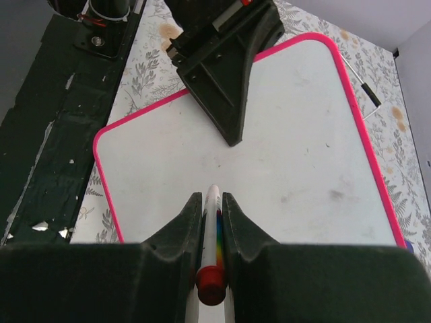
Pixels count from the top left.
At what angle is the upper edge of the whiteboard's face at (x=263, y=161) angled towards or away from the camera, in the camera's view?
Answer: 3 degrees towards.
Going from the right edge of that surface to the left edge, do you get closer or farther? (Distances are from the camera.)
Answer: Farther.
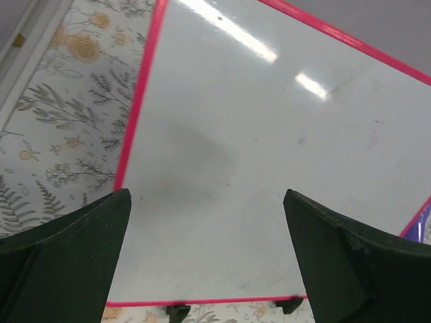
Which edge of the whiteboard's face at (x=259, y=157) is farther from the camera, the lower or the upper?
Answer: Lower.
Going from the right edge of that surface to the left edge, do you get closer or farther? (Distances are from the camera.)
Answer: Closer.
